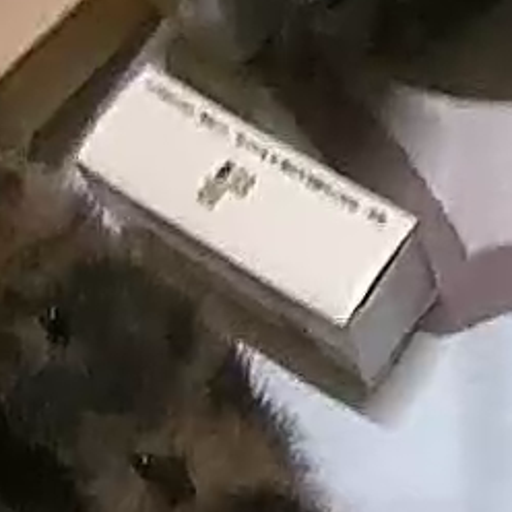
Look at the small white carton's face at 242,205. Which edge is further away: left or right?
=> left
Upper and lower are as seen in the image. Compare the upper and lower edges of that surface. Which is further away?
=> upper
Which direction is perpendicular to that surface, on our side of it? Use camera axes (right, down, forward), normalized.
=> (-0.29, -0.48, -0.83)
